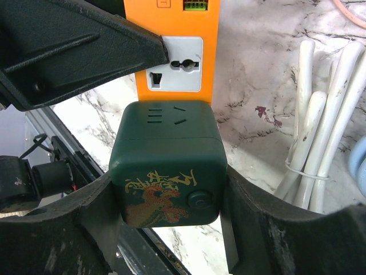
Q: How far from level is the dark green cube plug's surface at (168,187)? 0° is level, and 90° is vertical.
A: 48°
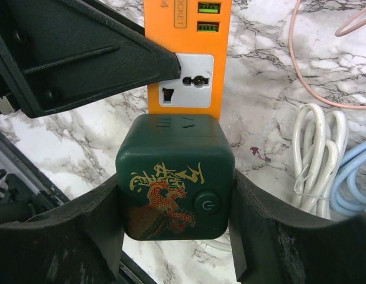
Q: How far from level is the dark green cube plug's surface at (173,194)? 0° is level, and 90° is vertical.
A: 38°
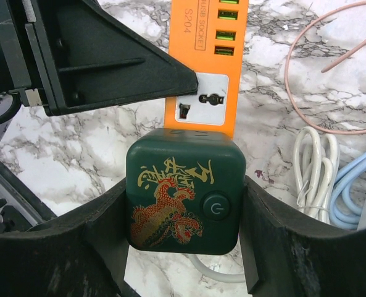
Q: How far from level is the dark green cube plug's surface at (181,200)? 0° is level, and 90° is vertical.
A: 34°
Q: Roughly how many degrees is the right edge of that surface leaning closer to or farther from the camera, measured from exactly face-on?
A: closer by 4°
